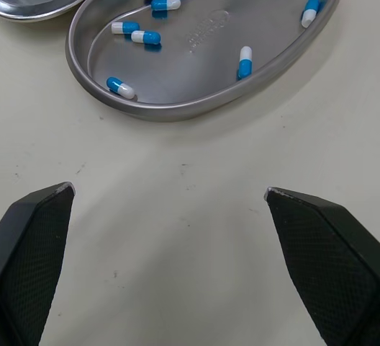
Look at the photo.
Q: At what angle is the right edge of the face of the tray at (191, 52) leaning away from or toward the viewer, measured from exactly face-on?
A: 0 degrees
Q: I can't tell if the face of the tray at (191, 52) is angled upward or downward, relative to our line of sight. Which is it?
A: Up
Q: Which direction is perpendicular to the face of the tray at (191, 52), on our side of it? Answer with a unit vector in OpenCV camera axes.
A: [0.01, -0.32, -0.95]
